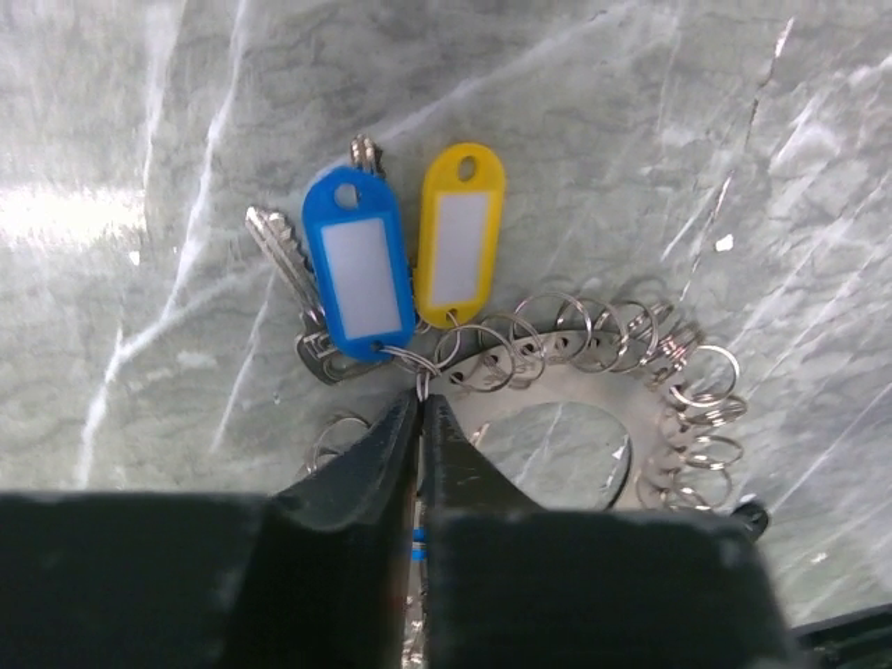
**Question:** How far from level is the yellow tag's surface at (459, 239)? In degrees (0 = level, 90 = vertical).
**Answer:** 2°

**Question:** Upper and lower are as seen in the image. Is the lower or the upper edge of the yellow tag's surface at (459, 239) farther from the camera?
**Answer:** lower

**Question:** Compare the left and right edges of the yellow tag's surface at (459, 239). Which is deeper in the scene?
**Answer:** right

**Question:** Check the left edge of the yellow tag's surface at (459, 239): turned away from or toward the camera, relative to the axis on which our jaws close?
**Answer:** toward

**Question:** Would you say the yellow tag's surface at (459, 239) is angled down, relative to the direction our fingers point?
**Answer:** no

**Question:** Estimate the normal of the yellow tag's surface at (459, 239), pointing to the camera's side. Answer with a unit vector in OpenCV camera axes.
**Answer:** x=0.32, y=0.50, z=-0.81

